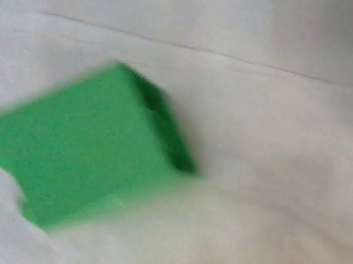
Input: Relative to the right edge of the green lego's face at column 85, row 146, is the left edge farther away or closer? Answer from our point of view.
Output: Farther away
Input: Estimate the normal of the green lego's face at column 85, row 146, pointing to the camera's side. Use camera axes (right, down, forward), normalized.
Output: [-0.28, -0.13, -0.95]
